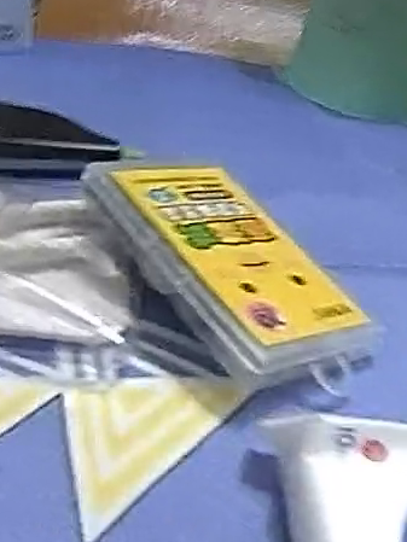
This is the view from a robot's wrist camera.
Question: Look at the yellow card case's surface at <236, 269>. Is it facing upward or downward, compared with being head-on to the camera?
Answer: Upward

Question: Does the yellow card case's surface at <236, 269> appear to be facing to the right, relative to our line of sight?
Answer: Yes

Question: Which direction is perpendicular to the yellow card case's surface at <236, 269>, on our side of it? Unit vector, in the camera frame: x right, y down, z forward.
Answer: [0.37, -0.76, -0.53]

